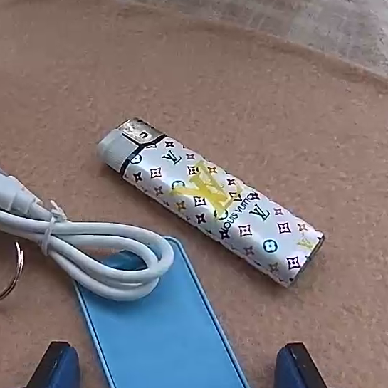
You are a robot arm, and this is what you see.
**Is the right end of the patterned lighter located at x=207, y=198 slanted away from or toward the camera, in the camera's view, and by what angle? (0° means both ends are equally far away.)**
18 degrees toward.

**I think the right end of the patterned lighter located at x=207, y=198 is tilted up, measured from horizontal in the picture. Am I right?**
No.

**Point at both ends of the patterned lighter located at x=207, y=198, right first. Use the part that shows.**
x=308, y=266 and x=105, y=132

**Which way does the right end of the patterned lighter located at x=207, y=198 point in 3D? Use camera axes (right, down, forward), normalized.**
[0.79, 0.52, -0.32]

